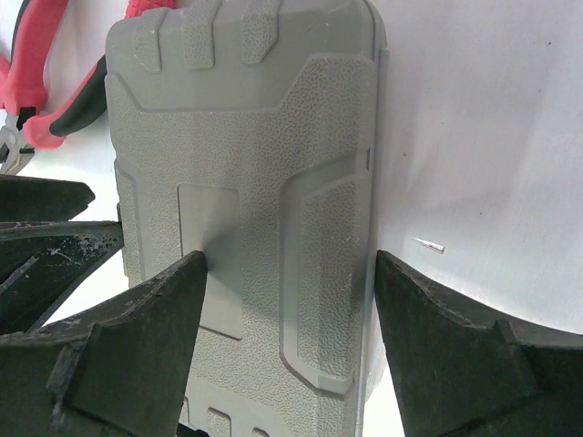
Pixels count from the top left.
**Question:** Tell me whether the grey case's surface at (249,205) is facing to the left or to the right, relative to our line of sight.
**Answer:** Left.

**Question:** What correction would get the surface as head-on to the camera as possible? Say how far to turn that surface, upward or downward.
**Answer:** Turn it 12° up.

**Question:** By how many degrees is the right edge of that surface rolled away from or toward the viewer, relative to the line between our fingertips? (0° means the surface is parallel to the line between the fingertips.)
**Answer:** 25° toward.

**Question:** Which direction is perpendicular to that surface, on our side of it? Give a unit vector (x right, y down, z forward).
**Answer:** (-0.42, 0.21, -0.88)

